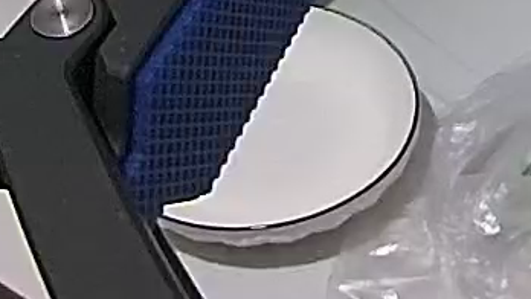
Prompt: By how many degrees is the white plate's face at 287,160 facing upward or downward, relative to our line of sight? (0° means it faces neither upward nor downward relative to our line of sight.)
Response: Up by 47 degrees

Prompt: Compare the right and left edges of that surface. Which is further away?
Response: Left

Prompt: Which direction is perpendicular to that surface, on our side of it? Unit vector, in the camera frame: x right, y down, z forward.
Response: x=-0.21, y=-0.72, z=-0.66

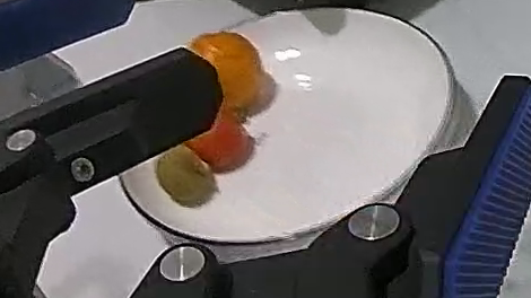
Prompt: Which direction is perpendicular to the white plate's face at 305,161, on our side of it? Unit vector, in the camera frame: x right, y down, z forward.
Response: x=-0.31, y=-0.75, z=-0.59

